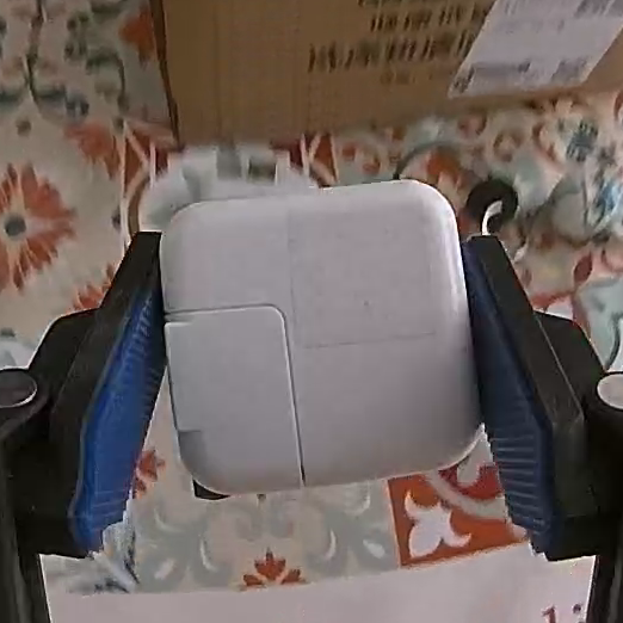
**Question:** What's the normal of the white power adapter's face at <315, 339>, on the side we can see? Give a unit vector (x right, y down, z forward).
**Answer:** [0.03, 0.03, -1.00]

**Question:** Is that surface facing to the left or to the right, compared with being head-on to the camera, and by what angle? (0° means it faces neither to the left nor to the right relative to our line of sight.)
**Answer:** 2° right

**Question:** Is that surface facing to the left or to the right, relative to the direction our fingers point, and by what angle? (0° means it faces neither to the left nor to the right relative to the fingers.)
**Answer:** 1° right

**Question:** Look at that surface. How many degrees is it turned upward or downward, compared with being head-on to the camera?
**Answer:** 4° down

